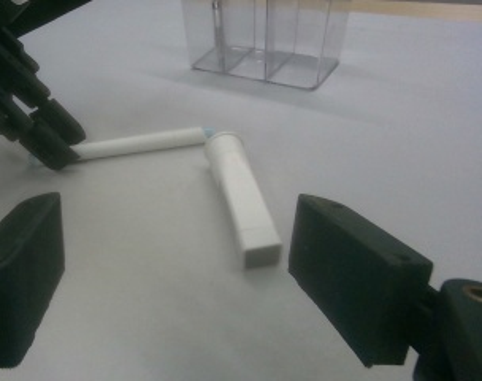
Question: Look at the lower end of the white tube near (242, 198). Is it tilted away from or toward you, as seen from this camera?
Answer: toward me

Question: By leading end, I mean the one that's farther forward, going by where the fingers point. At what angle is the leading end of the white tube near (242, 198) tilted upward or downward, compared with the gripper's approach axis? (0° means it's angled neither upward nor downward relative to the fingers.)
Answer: upward by 27°

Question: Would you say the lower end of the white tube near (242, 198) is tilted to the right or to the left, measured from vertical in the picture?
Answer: to the right

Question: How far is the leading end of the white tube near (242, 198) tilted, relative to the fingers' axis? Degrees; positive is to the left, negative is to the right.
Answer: 5

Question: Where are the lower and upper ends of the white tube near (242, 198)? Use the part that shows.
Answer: (267, 264) and (217, 134)

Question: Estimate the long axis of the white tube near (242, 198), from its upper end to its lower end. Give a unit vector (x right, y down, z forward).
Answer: x=0.26, y=0.70, z=-0.66

